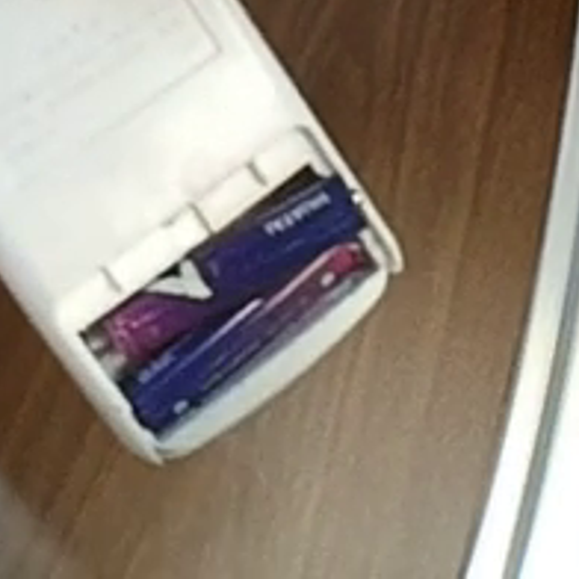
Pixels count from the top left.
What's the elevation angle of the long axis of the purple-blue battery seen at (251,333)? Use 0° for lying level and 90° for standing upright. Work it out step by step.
Ends: right (367,251); left (132,410)
Axis, left to right (right, down, forward): [0.79, -0.56, 0.25]
Up: [0.28, -0.27, -0.92]
Result: 9 degrees
